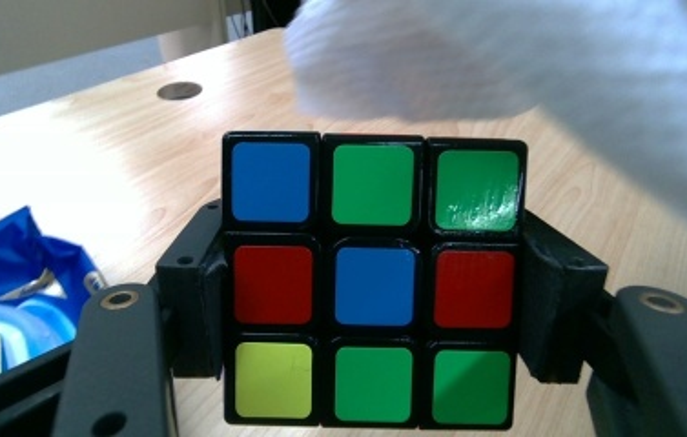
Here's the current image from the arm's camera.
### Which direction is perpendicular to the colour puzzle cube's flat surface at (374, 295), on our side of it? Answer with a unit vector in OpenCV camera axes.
[0.00, 0.02, -1.00]

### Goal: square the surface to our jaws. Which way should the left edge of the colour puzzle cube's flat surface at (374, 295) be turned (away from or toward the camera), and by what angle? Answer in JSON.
{"turn": "toward", "degrees": 4}

